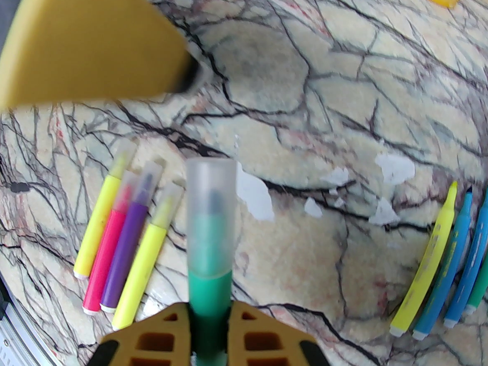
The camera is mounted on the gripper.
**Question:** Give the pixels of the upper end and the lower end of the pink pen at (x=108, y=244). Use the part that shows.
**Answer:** (x=133, y=172) and (x=88, y=314)

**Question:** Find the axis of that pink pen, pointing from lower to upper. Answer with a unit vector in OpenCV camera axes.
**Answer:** [0.27, -0.94, 0.22]

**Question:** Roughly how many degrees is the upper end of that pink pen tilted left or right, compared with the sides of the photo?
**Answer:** 18 degrees right

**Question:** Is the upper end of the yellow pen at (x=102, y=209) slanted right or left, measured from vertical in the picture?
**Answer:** right

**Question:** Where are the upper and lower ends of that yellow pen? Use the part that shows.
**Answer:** (x=130, y=140) and (x=78, y=279)

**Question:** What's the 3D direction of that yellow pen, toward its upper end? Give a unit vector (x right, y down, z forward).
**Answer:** [0.29, -0.93, 0.24]

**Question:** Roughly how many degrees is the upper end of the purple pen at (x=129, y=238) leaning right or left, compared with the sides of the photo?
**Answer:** 18 degrees right

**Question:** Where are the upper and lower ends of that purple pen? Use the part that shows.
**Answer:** (x=155, y=162) and (x=106, y=312)

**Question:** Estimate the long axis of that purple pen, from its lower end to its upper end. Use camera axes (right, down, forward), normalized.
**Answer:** [0.26, -0.93, 0.25]

